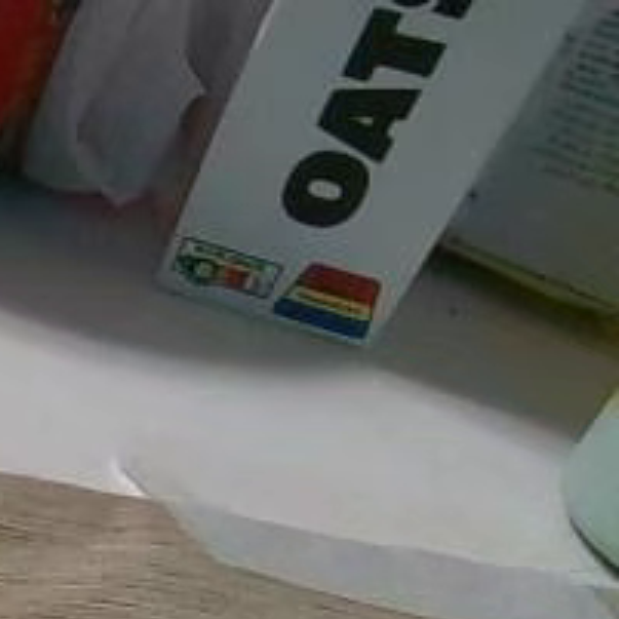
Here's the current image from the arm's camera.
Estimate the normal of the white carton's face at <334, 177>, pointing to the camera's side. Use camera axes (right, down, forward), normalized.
x=-0.10, y=0.39, z=-0.92
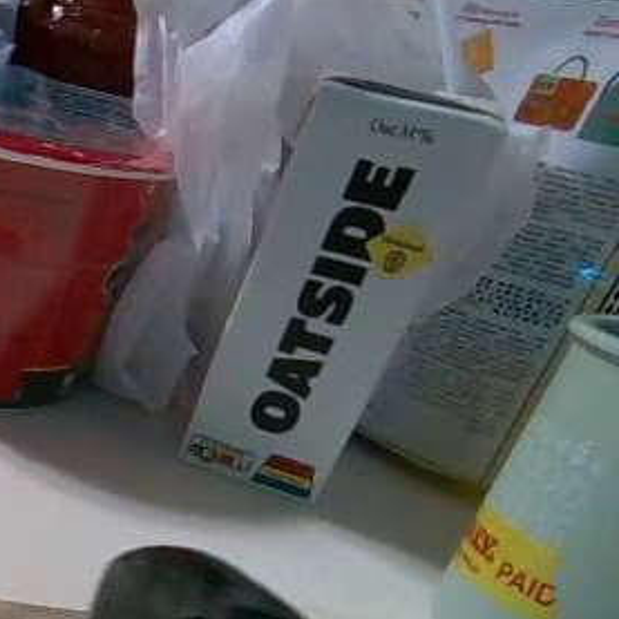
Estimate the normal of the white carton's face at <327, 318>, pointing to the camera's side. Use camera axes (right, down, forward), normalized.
x=-0.07, y=0.32, z=-0.94
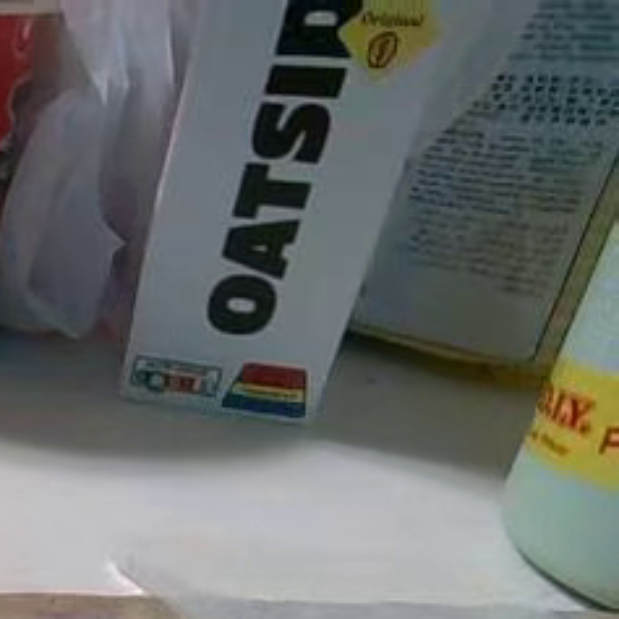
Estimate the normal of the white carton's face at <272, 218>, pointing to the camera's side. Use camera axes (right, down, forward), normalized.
x=0.01, y=0.38, z=-0.92
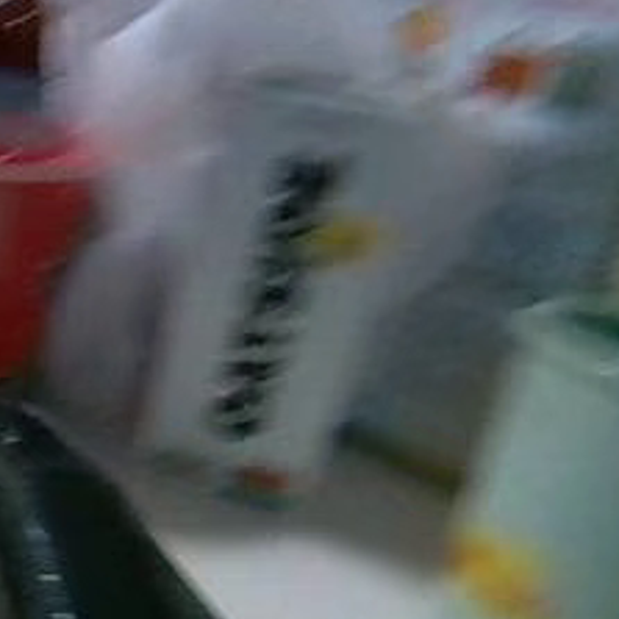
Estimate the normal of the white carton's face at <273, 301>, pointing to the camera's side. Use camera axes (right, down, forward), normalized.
x=-0.09, y=0.35, z=-0.93
